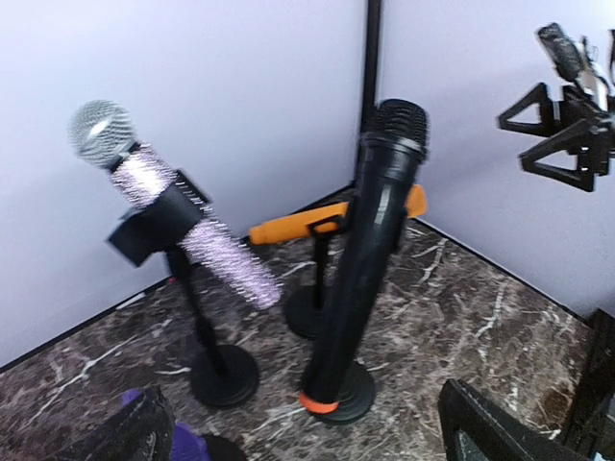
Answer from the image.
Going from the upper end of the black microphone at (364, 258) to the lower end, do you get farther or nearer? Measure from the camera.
farther
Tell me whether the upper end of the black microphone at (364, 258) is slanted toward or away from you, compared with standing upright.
away
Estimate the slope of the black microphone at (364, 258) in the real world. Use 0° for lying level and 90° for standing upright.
58°
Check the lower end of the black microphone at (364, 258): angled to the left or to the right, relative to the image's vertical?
left
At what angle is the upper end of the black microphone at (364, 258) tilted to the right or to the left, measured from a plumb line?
9° right
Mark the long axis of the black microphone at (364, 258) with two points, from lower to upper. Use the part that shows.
(312, 413) and (405, 100)
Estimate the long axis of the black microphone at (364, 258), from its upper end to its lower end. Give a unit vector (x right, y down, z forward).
[-0.25, 0.96, 0.15]
